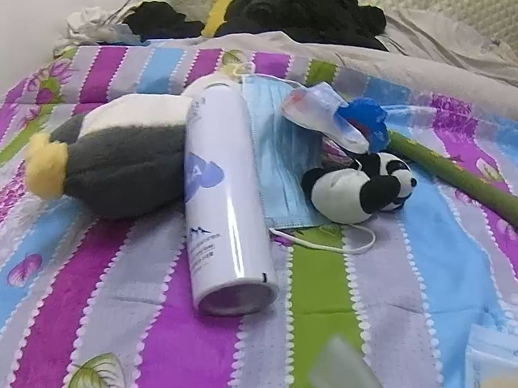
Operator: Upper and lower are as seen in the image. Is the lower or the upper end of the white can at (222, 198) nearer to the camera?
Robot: lower
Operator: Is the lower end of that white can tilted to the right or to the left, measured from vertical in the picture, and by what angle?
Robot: 5 deg right
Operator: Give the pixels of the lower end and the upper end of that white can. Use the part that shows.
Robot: (236, 317) and (217, 80)
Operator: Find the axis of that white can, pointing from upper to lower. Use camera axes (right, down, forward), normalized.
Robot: [0.13, 0.77, -0.62]
